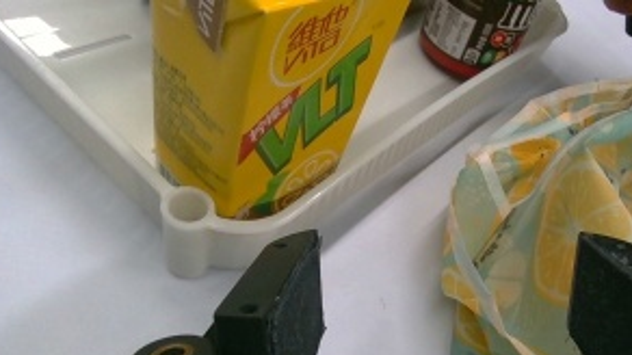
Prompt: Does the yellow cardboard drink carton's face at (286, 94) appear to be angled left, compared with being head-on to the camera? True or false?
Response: False.

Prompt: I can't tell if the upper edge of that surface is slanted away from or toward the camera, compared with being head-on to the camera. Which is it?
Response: Toward.

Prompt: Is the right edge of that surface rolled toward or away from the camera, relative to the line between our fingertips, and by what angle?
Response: 46 degrees away.

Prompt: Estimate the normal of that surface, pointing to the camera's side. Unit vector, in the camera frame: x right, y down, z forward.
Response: x=0.68, y=0.65, z=-0.33

